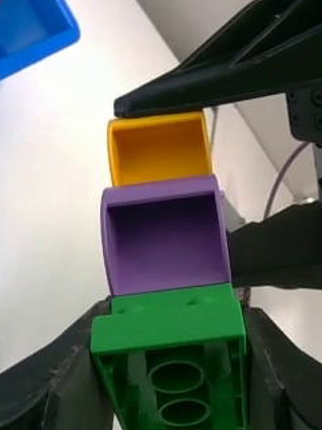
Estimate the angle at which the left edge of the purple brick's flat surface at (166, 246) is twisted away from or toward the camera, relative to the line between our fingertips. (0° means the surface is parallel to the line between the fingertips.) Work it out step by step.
Normal (right, down, forward): [-0.08, -0.35, -0.93]
Line between the fingertips: [1.00, -0.01, -0.08]
Result: 0°

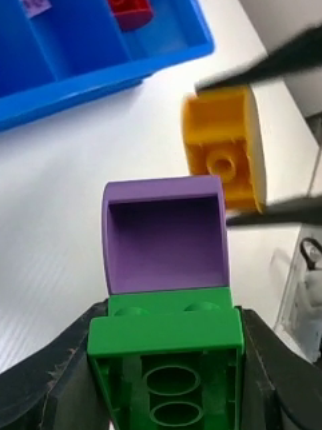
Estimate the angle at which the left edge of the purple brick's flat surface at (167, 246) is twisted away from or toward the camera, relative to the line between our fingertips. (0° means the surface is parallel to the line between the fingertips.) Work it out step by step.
Normal (right, down, forward): [-0.07, -0.49, -0.87]
Line between the fingertips: [1.00, -0.01, -0.07]
Result: 0°

